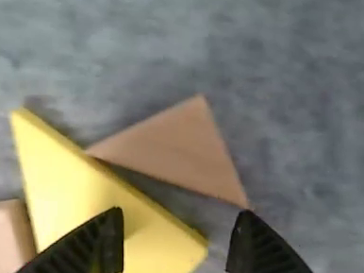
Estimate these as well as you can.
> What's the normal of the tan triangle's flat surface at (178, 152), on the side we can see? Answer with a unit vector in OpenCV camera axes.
x=0.03, y=0.24, z=-0.97
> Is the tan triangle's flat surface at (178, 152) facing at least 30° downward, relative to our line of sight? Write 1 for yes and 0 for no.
0
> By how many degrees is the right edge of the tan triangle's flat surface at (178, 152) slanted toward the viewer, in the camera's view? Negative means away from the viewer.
-1
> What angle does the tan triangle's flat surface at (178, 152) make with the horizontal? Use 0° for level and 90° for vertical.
3°
